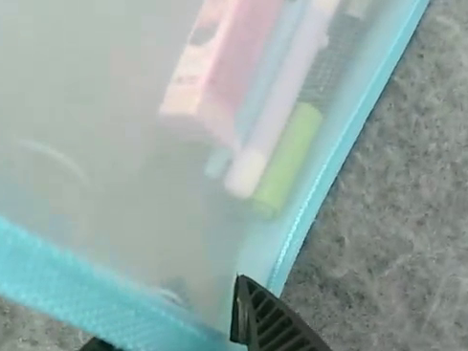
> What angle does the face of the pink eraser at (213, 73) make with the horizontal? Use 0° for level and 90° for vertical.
1 degree
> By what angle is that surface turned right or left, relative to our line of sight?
Right by 7 degrees
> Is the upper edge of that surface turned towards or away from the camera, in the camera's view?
Away from the camera
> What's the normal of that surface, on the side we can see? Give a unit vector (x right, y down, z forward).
x=0.16, y=-0.18, z=-0.97
